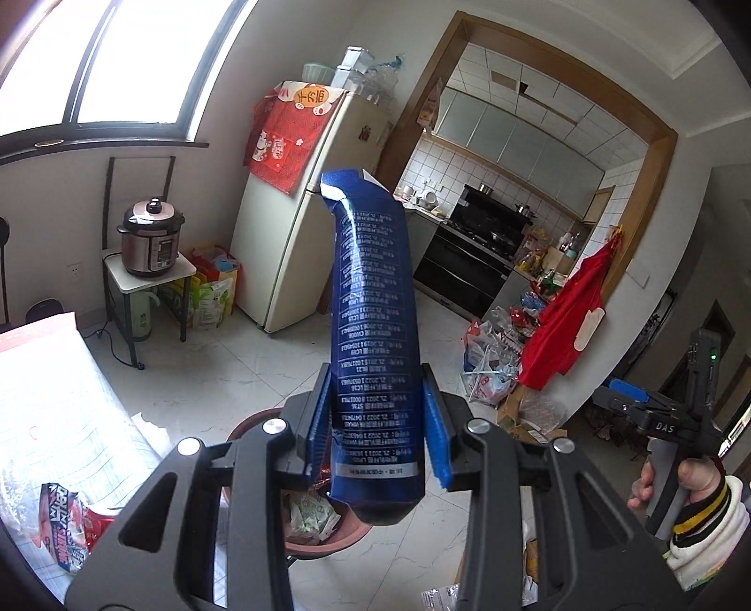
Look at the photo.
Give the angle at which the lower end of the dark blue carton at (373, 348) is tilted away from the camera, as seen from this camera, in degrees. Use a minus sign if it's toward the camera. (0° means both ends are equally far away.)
-18

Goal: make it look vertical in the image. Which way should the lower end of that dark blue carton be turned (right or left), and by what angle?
Turn it left by 1 degree

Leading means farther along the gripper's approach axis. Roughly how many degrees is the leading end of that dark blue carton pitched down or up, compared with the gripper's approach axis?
Up by 53 degrees

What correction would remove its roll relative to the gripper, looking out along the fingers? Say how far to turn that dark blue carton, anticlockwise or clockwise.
Turn it clockwise by 2 degrees

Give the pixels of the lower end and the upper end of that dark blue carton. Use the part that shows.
(377, 526) and (369, 168)

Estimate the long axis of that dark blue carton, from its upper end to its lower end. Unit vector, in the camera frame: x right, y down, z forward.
x=0.02, y=0.94, z=-0.35

